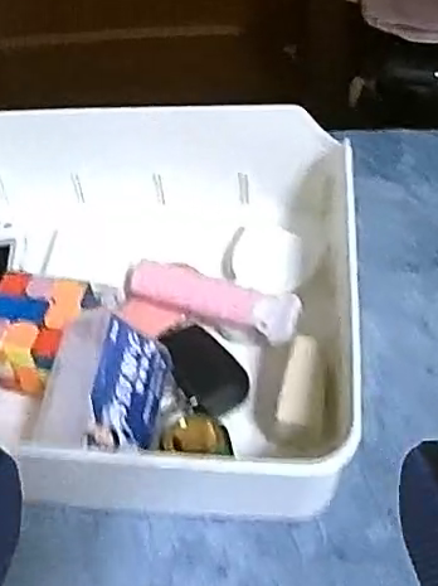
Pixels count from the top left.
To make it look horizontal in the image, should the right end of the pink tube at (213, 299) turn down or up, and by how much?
turn it 17° up

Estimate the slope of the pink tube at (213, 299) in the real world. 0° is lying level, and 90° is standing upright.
4°

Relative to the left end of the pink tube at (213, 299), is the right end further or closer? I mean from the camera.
closer

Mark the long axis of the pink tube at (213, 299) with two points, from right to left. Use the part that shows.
(297, 325) and (130, 273)

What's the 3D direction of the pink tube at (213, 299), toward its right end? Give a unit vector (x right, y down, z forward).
[0.88, 0.27, -0.39]

